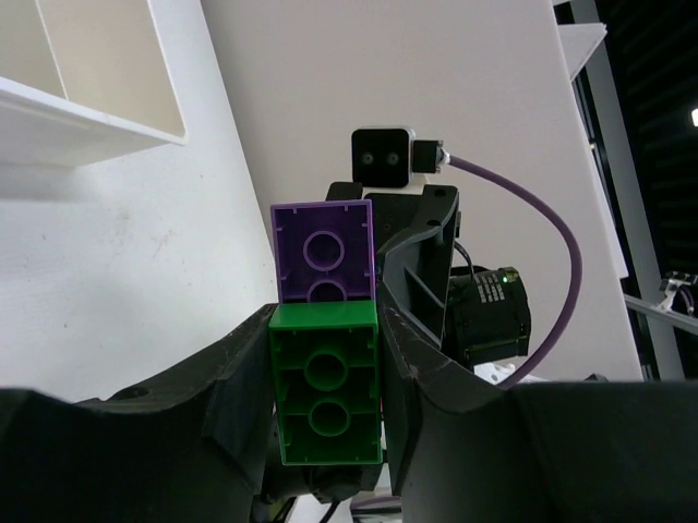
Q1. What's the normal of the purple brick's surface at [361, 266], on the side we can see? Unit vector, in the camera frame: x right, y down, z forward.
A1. (-0.06, 0.22, -0.97)

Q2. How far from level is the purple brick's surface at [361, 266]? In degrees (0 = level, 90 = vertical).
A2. 86°.

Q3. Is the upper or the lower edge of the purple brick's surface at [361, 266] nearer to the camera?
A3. Upper.

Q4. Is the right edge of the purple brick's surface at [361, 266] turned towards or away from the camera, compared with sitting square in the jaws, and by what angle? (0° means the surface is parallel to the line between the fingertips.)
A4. 3° towards.

